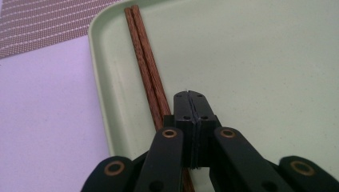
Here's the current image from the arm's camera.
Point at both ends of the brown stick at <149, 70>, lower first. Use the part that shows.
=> <165, 127> and <130, 6>
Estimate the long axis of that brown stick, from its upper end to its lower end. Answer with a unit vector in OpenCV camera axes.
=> [0.28, 0.86, -0.44]
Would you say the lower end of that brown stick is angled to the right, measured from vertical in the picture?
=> yep
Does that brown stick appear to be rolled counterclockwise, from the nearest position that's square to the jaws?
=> yep
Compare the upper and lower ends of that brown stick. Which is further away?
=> upper
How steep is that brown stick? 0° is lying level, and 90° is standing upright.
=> 2°
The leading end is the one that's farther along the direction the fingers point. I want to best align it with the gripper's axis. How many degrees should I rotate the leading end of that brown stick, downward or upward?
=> turn it down by 45°
